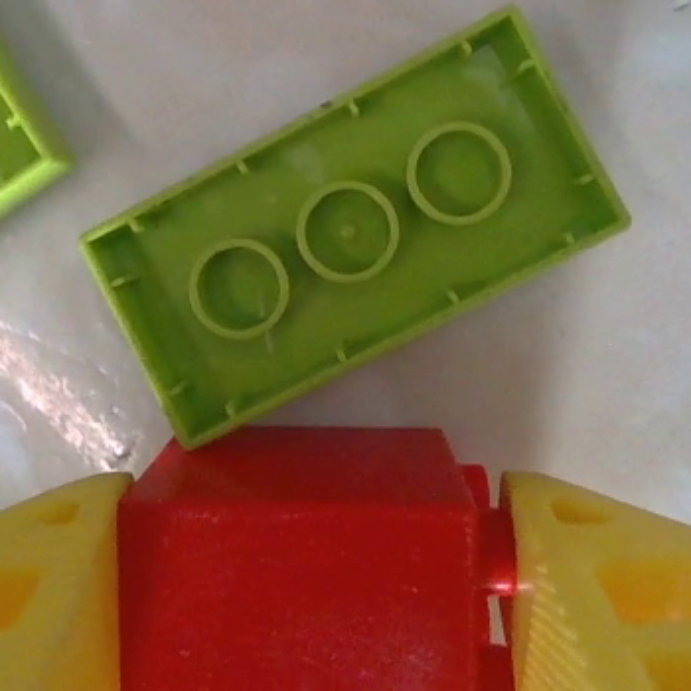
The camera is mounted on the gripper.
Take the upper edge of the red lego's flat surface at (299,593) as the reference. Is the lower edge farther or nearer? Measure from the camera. farther
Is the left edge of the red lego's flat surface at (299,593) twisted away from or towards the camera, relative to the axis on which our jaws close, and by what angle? 5° away
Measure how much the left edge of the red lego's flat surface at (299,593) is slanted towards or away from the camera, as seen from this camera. 5° away
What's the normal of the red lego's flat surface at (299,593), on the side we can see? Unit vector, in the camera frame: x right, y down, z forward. [-0.03, 0.08, -1.00]
